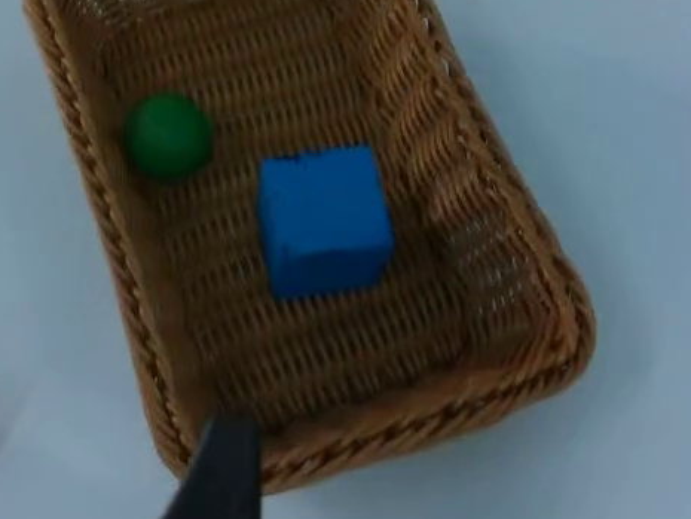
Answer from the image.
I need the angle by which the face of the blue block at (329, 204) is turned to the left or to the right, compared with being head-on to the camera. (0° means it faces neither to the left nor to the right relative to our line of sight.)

8° right.

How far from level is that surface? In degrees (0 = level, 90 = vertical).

0°.

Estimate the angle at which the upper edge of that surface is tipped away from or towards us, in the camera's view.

26° away.

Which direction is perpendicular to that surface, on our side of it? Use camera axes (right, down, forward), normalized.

x=0.14, y=-0.37, z=-0.92

